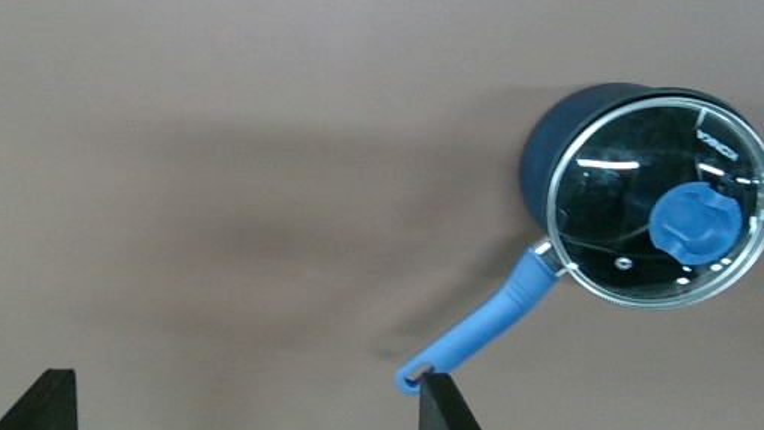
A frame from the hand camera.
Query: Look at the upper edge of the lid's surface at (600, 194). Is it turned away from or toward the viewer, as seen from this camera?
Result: Toward.
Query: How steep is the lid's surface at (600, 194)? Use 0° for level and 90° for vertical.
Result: 7 degrees.
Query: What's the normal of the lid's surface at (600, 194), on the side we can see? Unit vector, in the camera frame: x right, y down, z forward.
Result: [0.06, 0.23, -0.97]
